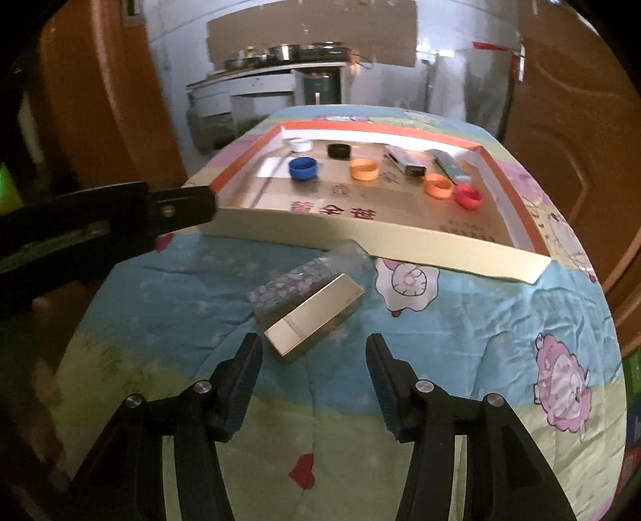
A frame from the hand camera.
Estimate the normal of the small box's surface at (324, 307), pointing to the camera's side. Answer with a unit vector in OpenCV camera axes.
[0.13, -0.69, -0.72]

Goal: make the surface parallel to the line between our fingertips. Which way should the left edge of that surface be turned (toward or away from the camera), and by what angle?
turn it 6° away from the camera

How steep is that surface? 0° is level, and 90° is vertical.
11°

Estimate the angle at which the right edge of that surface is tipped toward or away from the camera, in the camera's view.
10° away

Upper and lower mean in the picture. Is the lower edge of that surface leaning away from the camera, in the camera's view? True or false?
false

